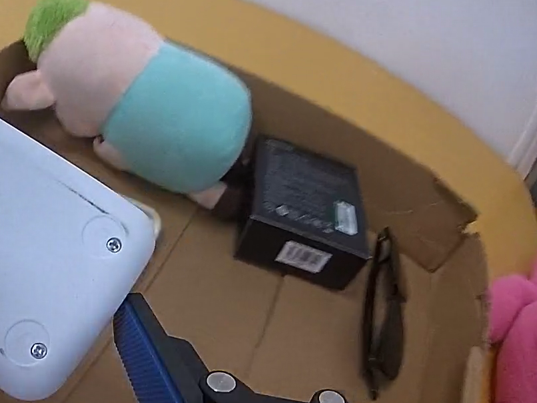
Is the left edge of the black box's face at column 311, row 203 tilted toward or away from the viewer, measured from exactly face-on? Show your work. Normal (right, down, forward): [0.36, -0.67, -0.65]
Result: Toward
